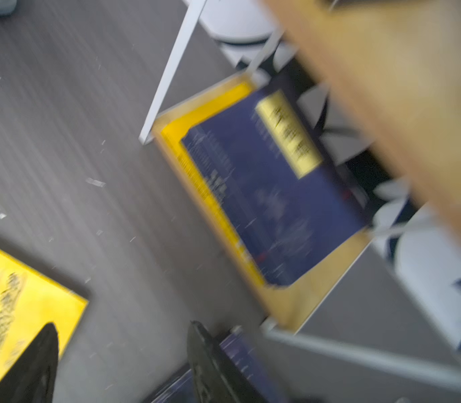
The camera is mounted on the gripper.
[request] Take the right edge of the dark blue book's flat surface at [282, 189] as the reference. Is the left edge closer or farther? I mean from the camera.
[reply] closer
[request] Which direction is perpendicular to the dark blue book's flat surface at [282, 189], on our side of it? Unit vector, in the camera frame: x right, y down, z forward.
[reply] [0.47, -0.20, -0.86]
